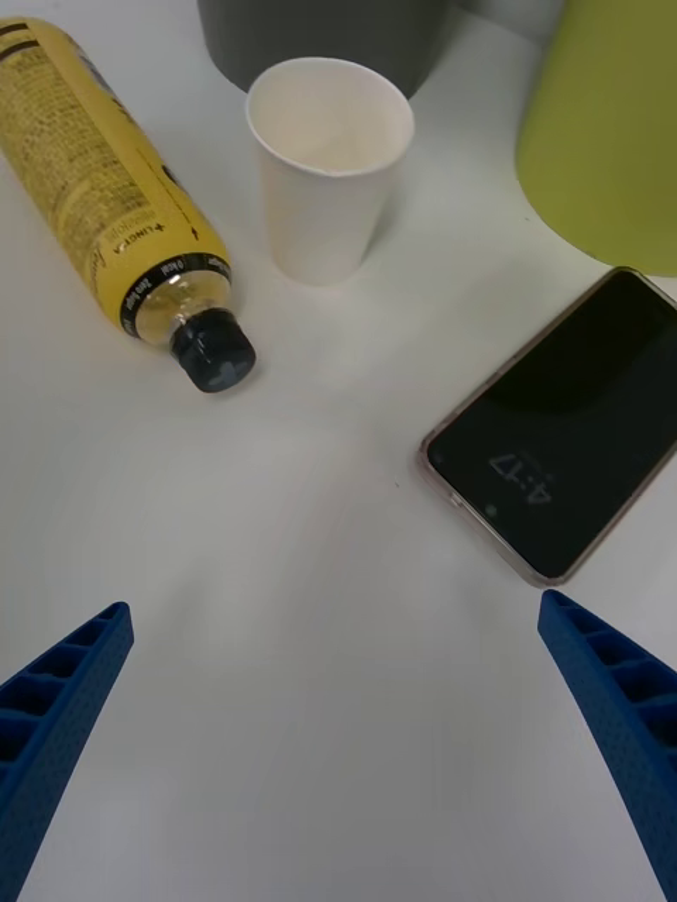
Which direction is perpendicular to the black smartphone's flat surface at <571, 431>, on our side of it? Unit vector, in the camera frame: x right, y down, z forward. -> [0.12, -0.36, -0.93]
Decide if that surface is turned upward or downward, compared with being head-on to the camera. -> up
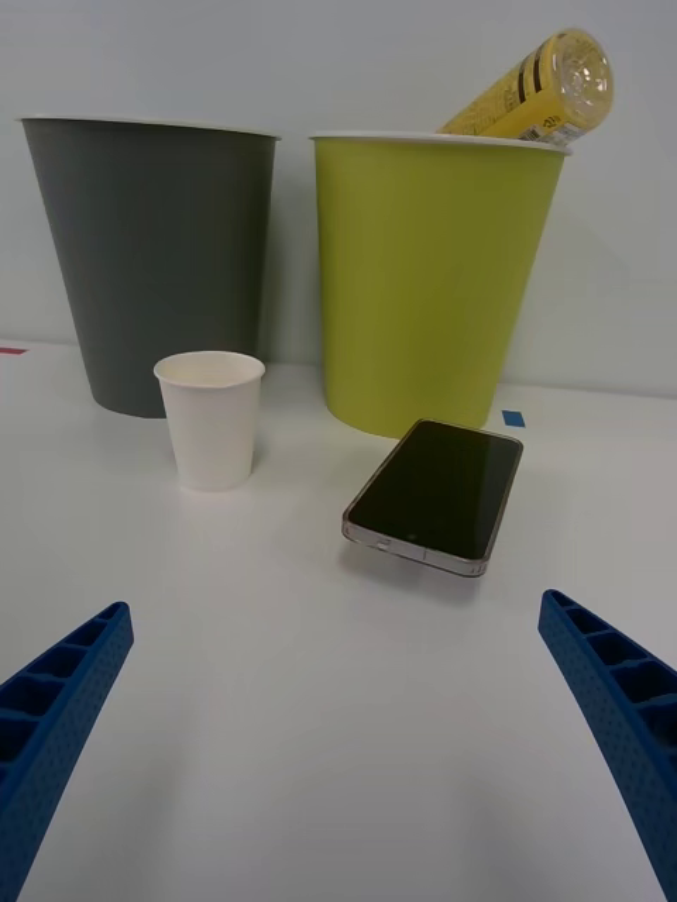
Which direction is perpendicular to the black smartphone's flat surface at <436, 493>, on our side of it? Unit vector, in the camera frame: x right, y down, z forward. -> [0.07, -0.88, -0.47]
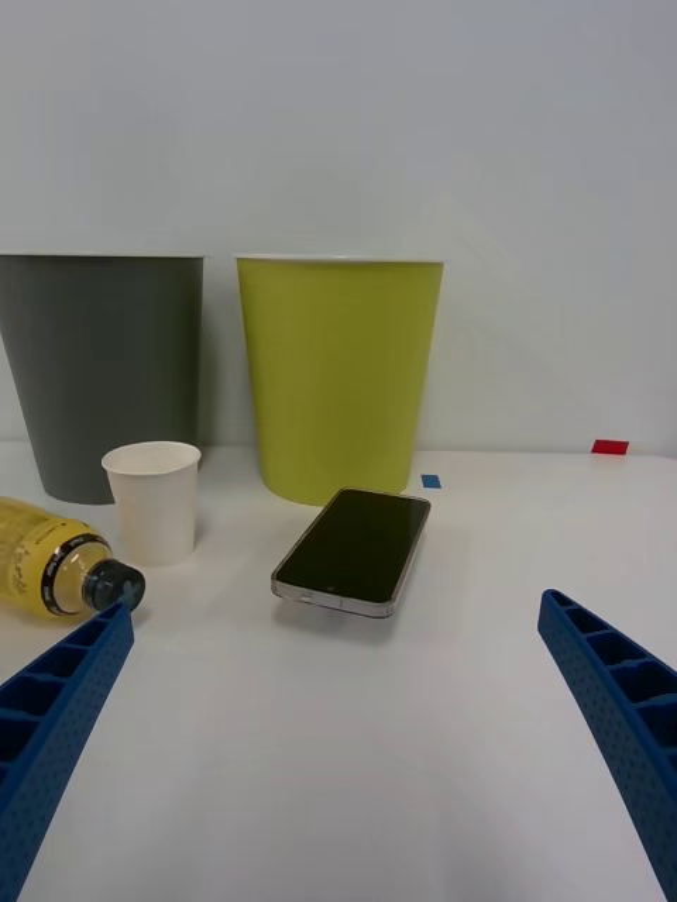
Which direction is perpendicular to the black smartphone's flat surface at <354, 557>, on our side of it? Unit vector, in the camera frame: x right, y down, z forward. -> [0.04, -0.94, -0.34]
